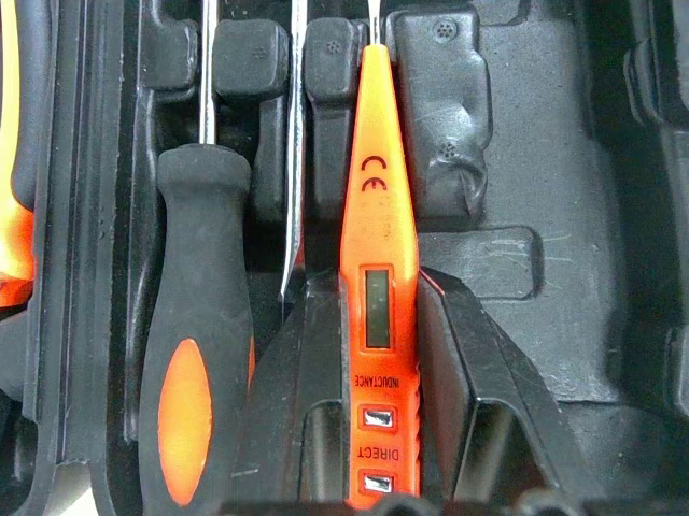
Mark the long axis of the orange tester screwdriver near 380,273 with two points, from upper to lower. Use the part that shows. 375,46 and 385,508
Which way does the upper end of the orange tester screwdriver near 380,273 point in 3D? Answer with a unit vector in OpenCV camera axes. x=-0.01, y=-0.99, z=0.11
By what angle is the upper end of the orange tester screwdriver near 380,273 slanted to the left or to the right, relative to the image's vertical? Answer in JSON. {"direction": "left", "degrees": 1}
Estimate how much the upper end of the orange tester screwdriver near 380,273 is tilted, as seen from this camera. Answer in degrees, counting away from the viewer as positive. 5
